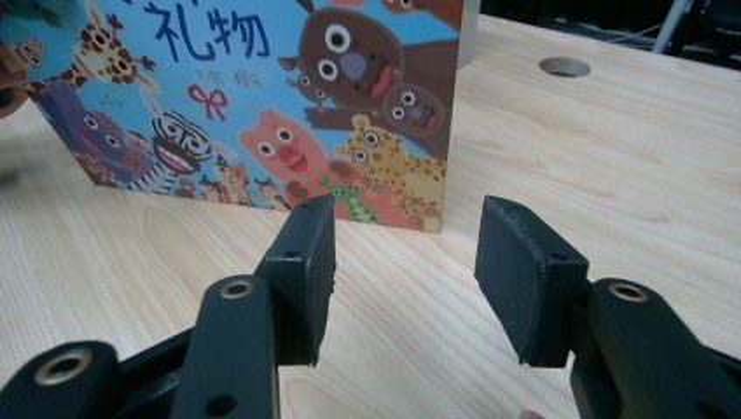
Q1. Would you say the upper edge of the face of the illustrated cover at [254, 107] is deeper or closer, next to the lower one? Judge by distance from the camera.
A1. Closer.

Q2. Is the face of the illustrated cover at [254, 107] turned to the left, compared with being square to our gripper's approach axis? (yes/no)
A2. Yes.

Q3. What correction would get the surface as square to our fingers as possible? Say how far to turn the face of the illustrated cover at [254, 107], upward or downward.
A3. Turn it 26° upward.

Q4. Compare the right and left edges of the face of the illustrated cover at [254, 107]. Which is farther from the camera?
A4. The left edge.

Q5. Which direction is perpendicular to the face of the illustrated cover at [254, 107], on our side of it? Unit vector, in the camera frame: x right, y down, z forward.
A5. x=-0.25, y=0.67, z=-0.70

